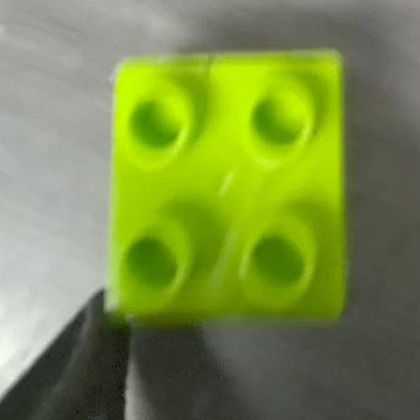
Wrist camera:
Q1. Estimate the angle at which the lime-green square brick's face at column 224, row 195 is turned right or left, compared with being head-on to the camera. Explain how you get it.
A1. Normal (right, down, forward): x=-0.25, y=0.15, z=-0.96
Result: 14° left

